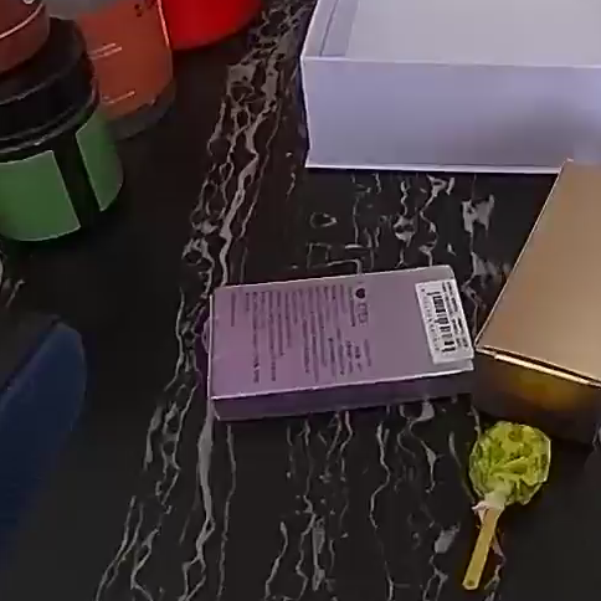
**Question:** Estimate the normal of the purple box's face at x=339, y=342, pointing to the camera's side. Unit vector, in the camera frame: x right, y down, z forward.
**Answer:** x=-0.11, y=-0.62, z=-0.78

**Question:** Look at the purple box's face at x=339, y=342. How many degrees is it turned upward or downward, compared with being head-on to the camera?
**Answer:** 35 degrees upward

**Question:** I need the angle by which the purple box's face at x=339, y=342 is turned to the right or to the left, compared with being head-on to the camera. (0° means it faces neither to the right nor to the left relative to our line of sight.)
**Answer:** 6 degrees to the left

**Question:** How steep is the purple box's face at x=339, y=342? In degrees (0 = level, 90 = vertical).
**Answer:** 1 degree

